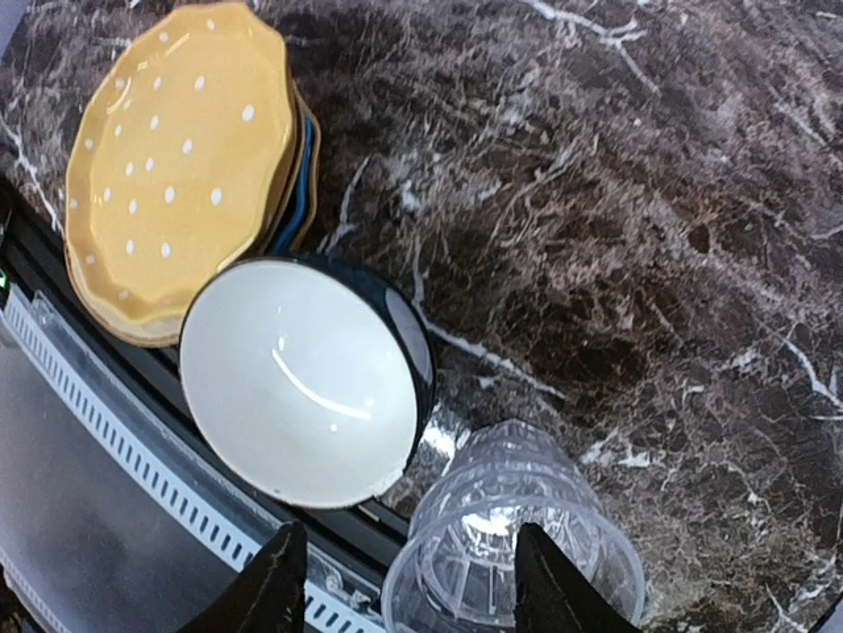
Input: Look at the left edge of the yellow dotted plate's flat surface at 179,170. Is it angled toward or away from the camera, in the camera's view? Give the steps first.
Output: Normal (right, down, forward): (-0.27, 0.04, -0.96)
Result: away from the camera
